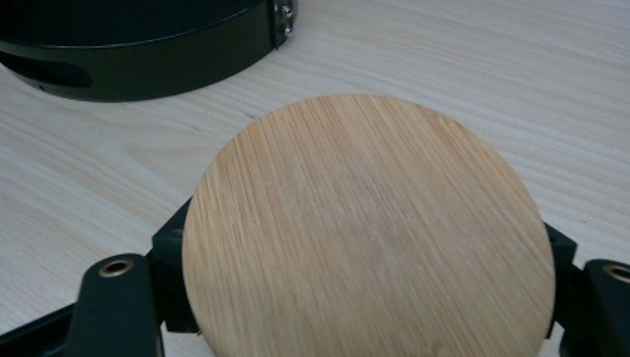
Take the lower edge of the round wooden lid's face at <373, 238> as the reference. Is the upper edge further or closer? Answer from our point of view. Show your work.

Normal (right, down, forward): (0.00, -0.50, -0.86)
Result: Further.

